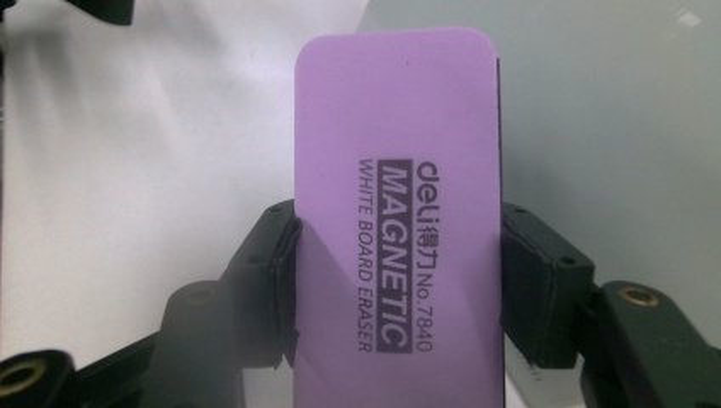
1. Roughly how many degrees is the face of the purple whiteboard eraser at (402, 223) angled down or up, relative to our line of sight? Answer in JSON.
{"direction": "up", "degrees": 4}
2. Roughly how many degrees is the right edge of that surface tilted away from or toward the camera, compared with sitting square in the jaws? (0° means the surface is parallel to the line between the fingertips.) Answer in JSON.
{"direction": "toward", "degrees": 9}
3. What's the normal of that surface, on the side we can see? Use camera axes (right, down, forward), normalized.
(-0.14, -0.12, -0.98)
